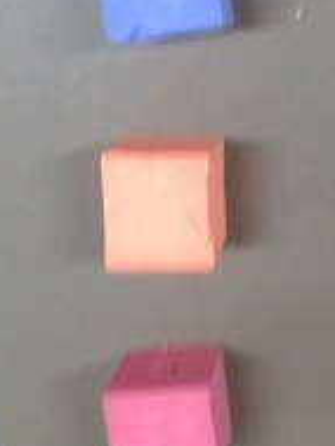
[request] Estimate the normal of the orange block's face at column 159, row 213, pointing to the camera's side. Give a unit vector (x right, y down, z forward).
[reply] [-0.18, 0.22, -0.96]
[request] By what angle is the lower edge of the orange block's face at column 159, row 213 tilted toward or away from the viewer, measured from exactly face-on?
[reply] Away from the viewer by 12 degrees
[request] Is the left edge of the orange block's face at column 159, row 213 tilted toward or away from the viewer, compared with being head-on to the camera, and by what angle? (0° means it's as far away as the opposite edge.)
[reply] Away from the viewer by 11 degrees
